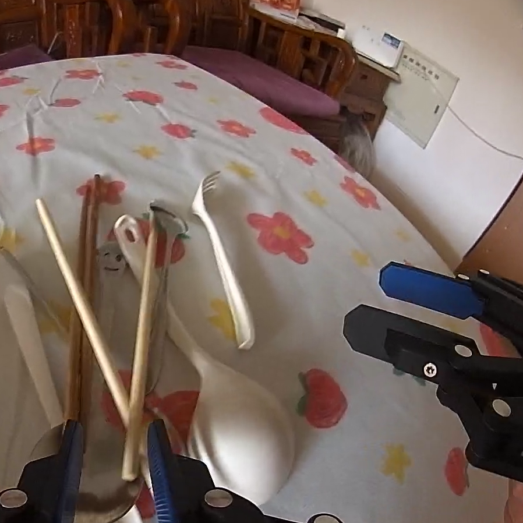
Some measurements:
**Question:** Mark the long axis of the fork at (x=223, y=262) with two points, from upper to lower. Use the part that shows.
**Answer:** (x=188, y=179) and (x=252, y=348)

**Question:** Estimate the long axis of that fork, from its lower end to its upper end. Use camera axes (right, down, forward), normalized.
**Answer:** (-0.32, -0.73, 0.60)

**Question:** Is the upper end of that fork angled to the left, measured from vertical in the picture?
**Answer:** Yes.

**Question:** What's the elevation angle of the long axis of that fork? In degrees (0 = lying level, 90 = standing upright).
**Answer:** 1°.

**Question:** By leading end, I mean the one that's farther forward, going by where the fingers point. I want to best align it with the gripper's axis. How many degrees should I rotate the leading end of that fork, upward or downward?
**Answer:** Turn it down by 44°.

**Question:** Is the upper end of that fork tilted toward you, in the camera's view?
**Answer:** No.

